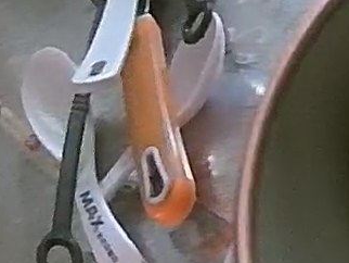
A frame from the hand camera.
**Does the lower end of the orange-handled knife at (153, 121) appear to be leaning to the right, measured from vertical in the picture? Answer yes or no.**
Yes

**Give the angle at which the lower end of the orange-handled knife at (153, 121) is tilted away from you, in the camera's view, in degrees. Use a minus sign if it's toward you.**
-49

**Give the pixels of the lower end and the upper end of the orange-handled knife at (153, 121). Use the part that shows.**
(174, 227) and (141, 14)

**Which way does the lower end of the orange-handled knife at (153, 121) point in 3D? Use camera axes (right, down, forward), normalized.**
[0.12, 0.67, -0.73]

